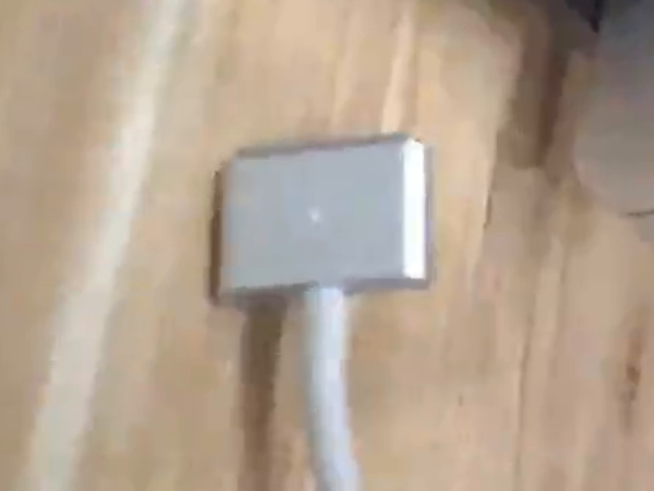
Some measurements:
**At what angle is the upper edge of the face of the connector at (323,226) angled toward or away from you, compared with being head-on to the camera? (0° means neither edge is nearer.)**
16° away

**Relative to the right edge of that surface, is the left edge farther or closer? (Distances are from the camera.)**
Farther

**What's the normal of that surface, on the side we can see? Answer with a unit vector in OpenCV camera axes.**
x=-0.33, y=-0.24, z=-0.91

